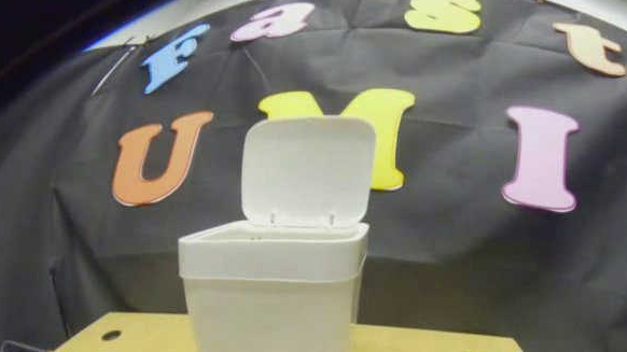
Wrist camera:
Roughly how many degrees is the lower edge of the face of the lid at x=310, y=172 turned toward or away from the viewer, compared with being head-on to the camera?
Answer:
2 degrees toward
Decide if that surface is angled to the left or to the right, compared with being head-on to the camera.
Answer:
left
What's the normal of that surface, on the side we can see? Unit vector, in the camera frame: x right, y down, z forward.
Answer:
[-0.21, -0.02, -0.98]
